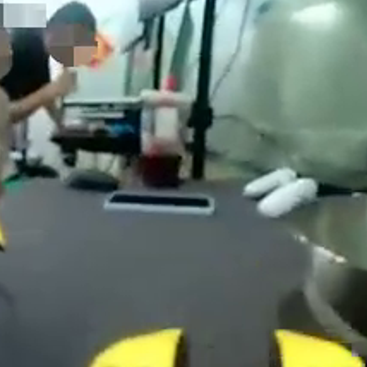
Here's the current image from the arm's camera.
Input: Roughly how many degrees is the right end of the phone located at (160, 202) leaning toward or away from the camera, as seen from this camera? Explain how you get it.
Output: Ends: right (215, 204); left (105, 199)
Axis, left to right (right, down, forward): [1.00, 0.05, -0.04]
Result: 6 degrees toward
